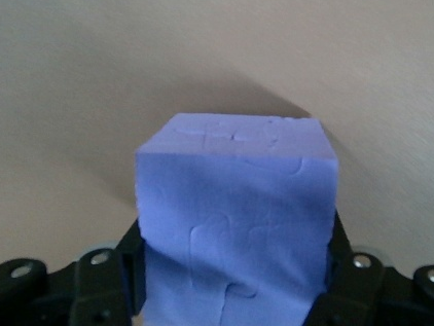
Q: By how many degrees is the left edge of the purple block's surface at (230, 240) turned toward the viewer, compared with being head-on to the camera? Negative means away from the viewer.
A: -7
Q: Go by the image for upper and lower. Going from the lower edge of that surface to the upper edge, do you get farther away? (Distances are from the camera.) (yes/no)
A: no
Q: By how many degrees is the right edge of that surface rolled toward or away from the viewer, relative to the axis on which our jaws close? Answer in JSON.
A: {"direction": "toward", "degrees": 1}
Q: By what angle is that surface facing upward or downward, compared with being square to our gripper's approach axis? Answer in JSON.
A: {"direction": "down", "degrees": 2}
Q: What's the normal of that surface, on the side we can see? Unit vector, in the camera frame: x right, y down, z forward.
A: x=-0.14, y=0.31, z=-0.94
